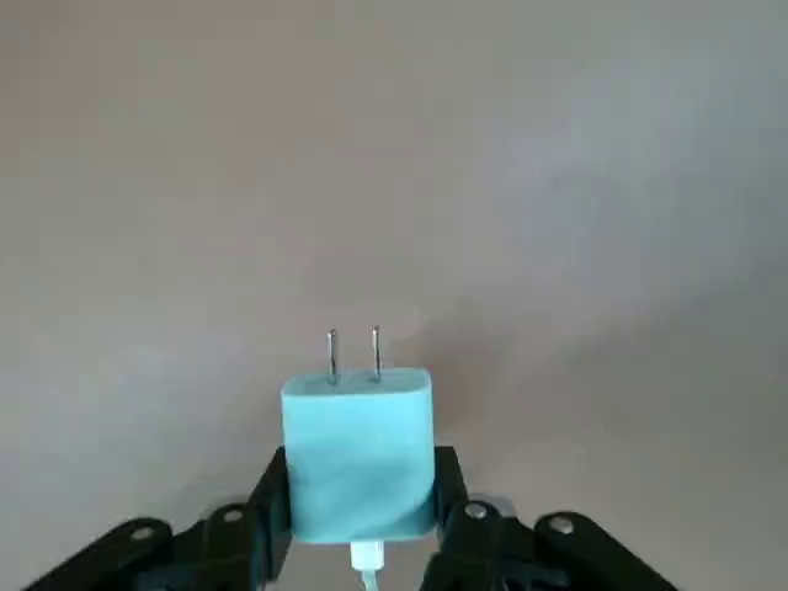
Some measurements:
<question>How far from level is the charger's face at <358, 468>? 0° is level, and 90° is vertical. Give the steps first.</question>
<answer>Normal (right, down, forward): x=-0.05, y=0.05, z=-1.00
Up: x=-0.09, y=-0.02, z=-1.00
Result: 4°</answer>
